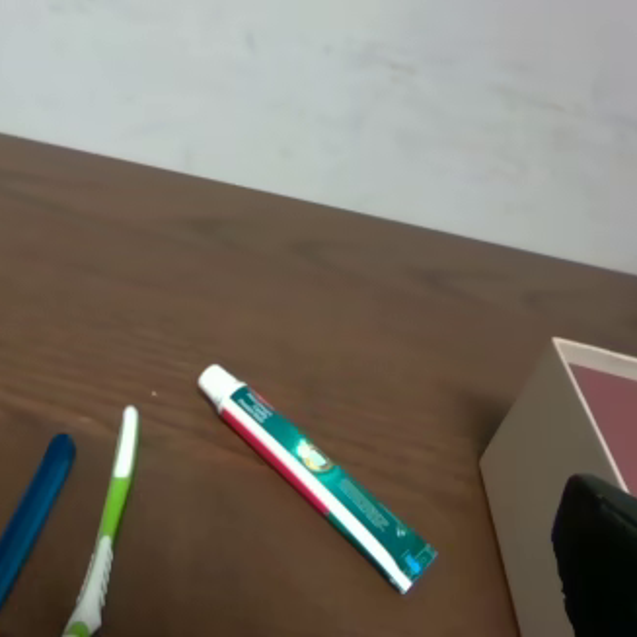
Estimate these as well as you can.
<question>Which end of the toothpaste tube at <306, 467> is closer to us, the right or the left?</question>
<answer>the right end</answer>
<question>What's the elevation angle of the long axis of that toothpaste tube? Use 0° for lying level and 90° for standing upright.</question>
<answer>5°</answer>
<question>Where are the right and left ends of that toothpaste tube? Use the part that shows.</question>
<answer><420, 573> and <204, 371></answer>
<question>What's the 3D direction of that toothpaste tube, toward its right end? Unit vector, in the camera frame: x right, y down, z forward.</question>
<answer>[0.74, 0.58, -0.34]</answer>
